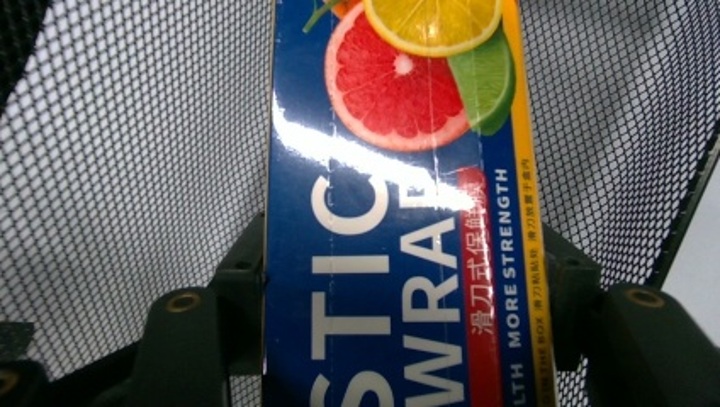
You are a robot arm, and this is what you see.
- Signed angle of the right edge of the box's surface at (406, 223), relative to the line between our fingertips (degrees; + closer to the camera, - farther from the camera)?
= 5
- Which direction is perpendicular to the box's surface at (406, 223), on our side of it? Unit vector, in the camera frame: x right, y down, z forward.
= (-0.07, -0.17, -0.98)
